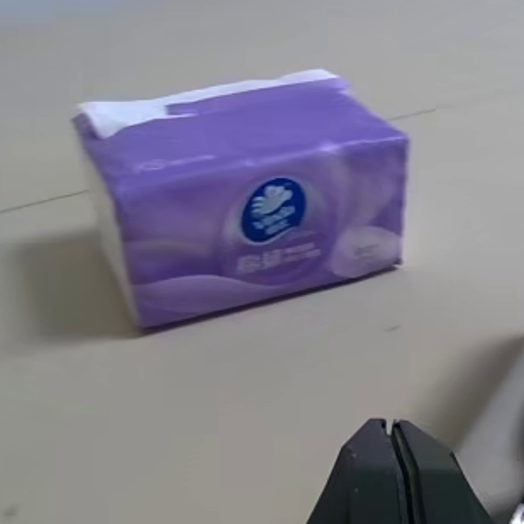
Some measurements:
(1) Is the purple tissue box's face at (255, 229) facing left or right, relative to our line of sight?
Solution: Right
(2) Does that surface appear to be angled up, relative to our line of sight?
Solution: No
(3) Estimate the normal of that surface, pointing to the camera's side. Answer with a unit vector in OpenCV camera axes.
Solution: [0.37, 0.40, -0.84]
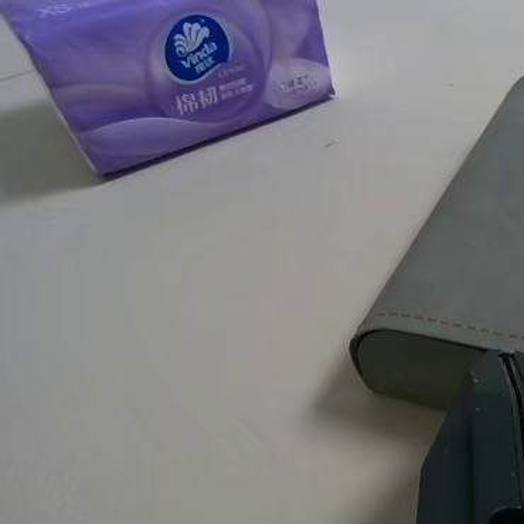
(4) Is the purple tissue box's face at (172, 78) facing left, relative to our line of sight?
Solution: No
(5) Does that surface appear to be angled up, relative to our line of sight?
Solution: No
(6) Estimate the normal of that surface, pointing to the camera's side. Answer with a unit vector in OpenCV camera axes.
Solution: [0.42, 0.48, -0.77]
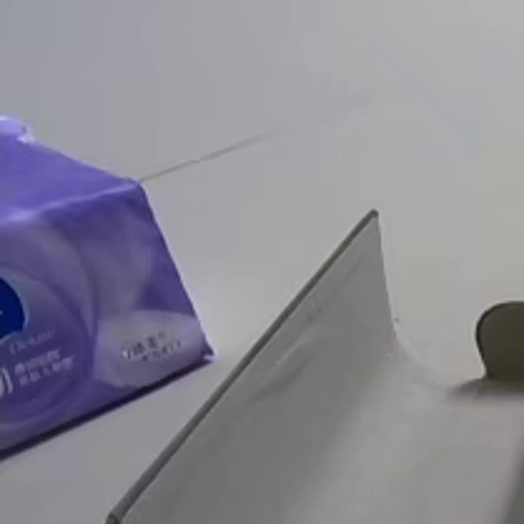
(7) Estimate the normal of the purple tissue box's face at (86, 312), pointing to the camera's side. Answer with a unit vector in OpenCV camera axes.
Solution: [0.55, 0.15, -0.82]
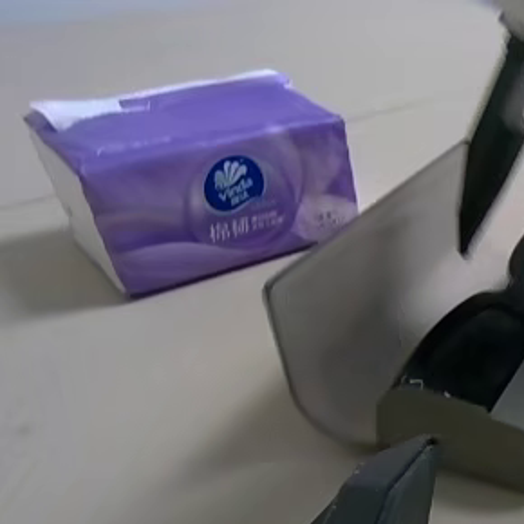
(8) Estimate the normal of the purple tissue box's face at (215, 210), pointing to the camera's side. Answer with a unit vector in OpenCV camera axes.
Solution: [0.39, 0.31, -0.87]
